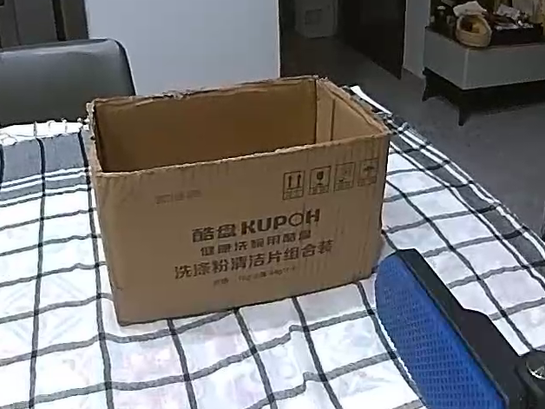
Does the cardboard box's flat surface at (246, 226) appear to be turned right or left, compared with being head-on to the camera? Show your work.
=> Normal (right, down, forward): [0.31, 0.54, -0.79]
Result: Right.
